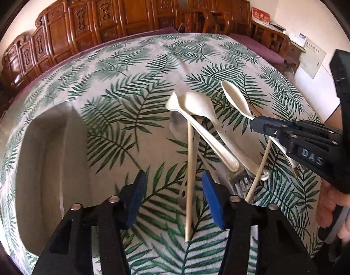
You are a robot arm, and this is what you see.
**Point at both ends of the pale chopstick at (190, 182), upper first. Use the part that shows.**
(190, 121) and (187, 241)

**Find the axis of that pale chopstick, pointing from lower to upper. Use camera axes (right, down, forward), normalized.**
x=0.05, y=-0.87, z=0.50

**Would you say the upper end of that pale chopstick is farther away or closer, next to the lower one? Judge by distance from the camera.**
Farther away.

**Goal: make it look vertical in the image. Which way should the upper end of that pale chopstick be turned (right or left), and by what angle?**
Turn it left by 1°.

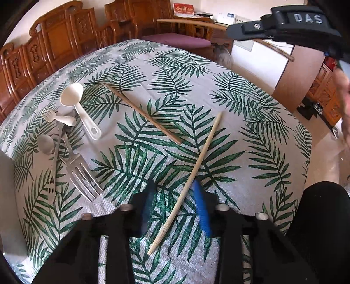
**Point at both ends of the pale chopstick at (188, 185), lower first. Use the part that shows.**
(149, 254) and (220, 111)

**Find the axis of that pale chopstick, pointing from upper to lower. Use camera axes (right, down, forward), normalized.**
x=-0.45, y=0.72, z=-0.52

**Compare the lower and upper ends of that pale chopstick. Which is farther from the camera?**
The upper end.

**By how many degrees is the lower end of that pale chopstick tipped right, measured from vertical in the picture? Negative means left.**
-26

